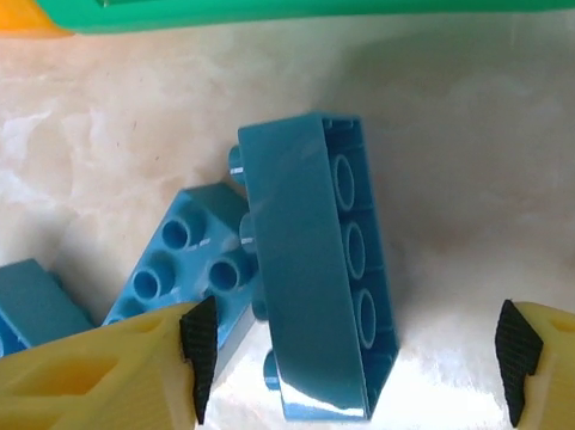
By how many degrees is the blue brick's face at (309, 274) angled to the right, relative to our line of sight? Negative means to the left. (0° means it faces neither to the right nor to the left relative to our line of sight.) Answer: -20
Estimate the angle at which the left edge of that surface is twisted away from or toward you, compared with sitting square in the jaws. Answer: 14° away
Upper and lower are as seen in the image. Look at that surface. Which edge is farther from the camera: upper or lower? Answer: Lower
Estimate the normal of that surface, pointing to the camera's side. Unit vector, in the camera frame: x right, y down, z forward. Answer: x=-0.37, y=0.17, z=-0.91
